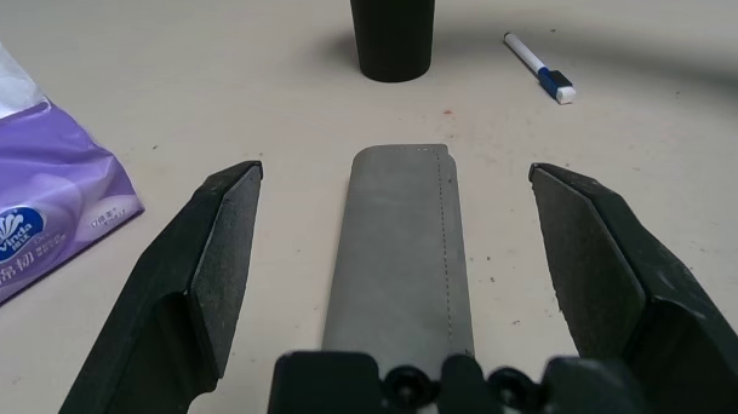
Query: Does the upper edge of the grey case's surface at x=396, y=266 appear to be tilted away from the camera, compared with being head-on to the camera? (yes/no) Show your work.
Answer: Normal (right, down, forward): (-0.08, -0.70, -0.71)
Result: yes
